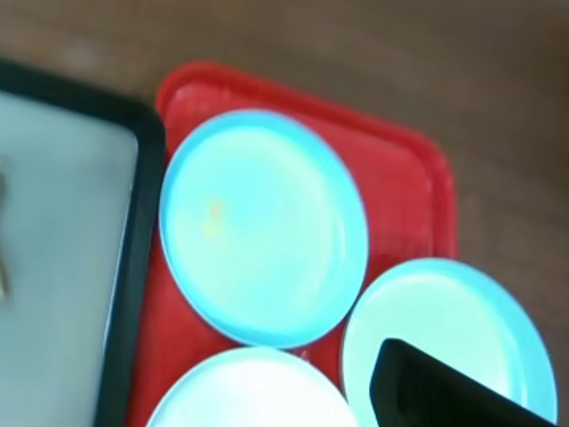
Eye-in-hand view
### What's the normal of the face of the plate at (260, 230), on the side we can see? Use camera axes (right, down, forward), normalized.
x=0.54, y=-0.18, z=-0.82

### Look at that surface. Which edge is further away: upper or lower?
upper

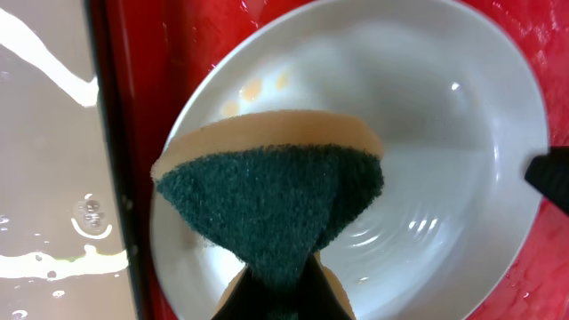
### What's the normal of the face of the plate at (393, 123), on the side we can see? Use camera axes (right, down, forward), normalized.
x=0.20, y=0.30, z=-0.93

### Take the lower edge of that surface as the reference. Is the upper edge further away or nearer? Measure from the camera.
nearer

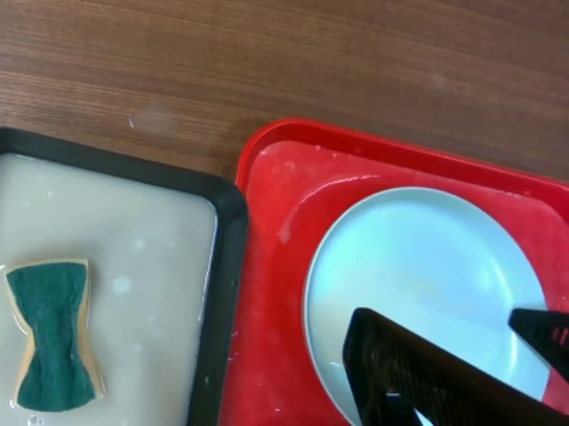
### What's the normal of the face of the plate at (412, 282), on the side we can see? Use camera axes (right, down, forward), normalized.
x=0.42, y=-0.08, z=-0.90

